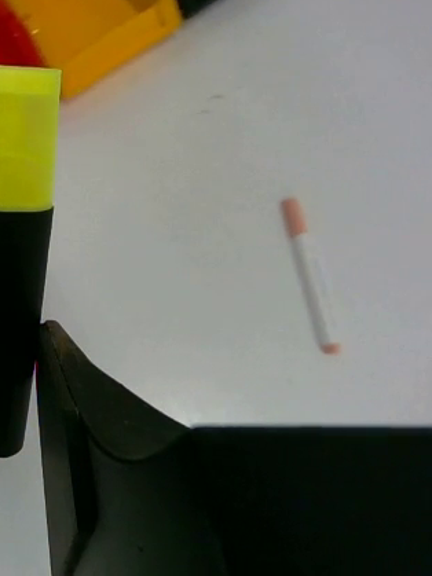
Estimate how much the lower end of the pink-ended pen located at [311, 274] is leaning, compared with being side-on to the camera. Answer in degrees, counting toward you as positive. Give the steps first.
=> Ends: lower [334, 354]; upper [289, 198]
Axis, upper to lower (right, down, forward): x=0.20, y=0.97, z=-0.15
Result: 8
